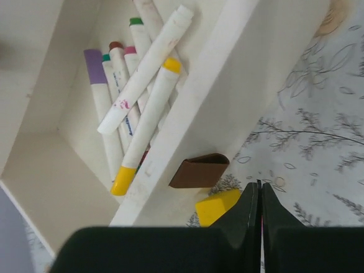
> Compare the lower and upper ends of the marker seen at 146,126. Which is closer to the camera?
upper
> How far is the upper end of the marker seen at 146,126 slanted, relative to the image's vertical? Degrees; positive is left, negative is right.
-24
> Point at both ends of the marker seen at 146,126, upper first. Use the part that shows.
176,59 and 116,195
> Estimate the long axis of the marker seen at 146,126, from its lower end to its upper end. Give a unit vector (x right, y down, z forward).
x=0.40, y=-0.82, z=-0.41
